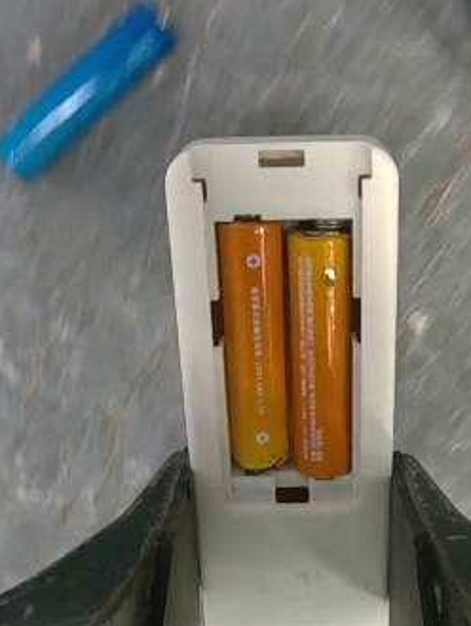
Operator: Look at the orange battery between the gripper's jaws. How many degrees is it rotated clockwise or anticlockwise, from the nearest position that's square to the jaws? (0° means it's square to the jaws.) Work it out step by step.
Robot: Ends: upper [249, 221]; lower [260, 469]
Axis, lower to upper (right, down, forward): [-0.05, -0.96, -0.26]
Fingers: [0.06, -0.70, 0.71]
Result: anticlockwise by 1 degree
